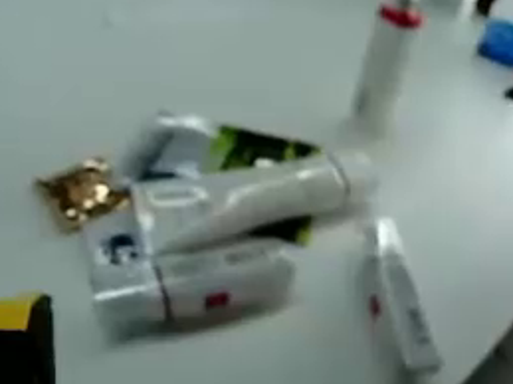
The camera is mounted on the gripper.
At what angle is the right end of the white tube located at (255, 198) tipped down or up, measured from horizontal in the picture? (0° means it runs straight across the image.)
13° up
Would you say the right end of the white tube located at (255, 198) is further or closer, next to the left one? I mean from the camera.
Further
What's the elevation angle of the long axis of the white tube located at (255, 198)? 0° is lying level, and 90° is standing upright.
6°
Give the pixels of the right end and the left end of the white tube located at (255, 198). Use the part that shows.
(372, 168) and (138, 224)
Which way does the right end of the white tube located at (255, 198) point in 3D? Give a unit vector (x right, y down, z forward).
[0.94, -0.22, 0.27]
